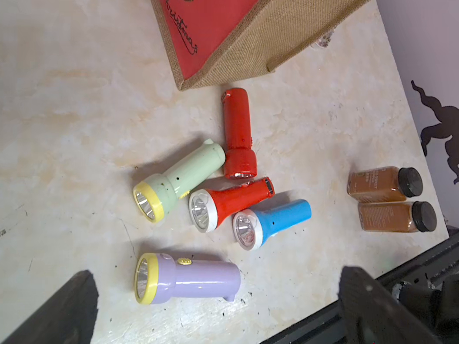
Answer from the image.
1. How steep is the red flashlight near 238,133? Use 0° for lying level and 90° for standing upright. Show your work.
Ends: upper 234,88; lower 241,178
Axis, lower to upper (right, down, forward): x=-0.06, y=-0.97, z=0.25
Up: x=0.53, y=-0.14, z=-0.84
Result: 6°
